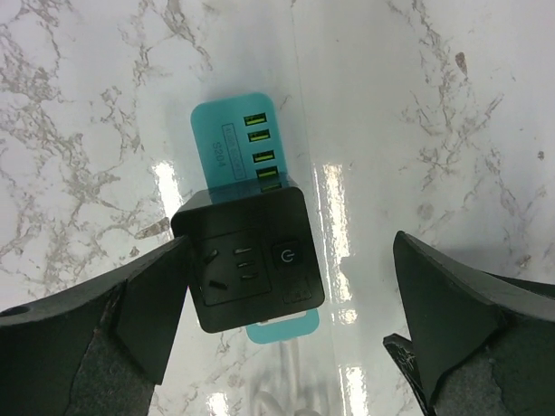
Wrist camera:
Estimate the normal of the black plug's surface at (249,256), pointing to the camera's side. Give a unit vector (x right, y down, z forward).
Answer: (0.08, 0.23, -0.97)
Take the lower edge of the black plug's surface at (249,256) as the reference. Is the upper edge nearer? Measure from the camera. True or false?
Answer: true
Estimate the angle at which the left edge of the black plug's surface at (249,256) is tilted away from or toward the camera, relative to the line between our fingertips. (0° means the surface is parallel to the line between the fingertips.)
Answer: 7 degrees toward
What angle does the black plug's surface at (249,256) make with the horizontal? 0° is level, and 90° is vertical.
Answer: 1 degree
